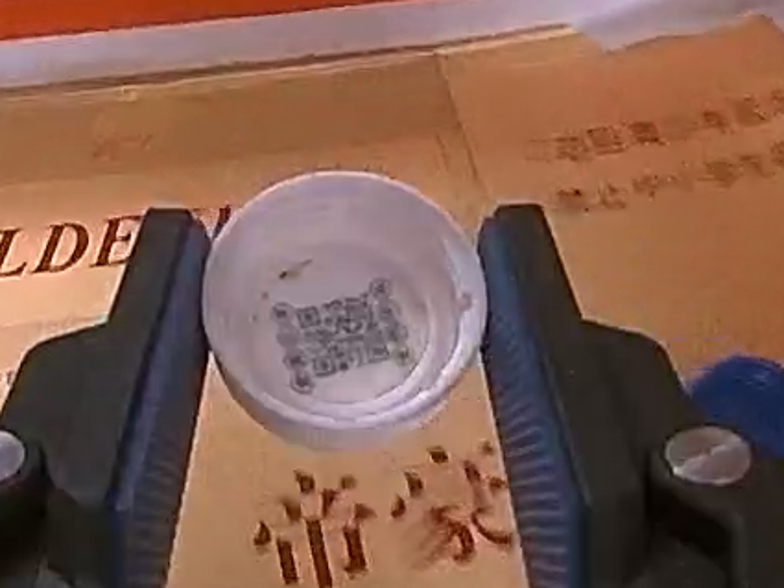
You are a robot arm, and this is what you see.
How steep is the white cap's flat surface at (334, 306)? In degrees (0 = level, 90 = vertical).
15 degrees

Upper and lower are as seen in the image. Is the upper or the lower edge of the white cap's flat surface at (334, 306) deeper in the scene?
upper

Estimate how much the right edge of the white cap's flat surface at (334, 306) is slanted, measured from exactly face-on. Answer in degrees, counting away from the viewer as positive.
5

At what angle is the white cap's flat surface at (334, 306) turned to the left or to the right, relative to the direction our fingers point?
7 degrees right

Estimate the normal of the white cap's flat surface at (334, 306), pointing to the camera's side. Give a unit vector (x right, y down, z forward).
(0.13, -0.18, -0.97)

